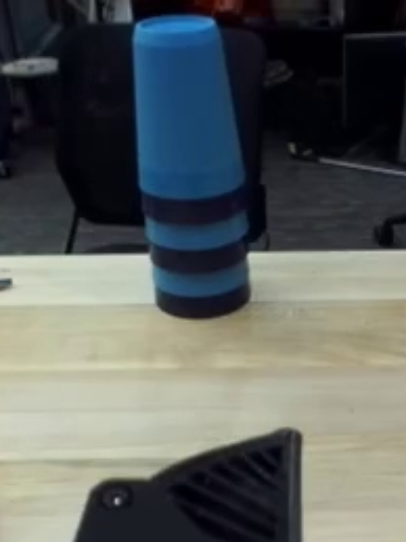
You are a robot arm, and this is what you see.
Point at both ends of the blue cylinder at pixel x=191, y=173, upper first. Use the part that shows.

x=176, y=15 and x=206, y=316

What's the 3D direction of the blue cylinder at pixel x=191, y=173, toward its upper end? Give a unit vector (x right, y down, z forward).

[-0.08, -0.92, -0.38]

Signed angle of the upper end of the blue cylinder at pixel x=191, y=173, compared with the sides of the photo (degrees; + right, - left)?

-6

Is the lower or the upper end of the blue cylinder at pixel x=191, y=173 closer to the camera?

the upper end

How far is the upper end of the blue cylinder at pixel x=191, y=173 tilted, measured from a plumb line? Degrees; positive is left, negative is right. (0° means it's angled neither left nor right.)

0

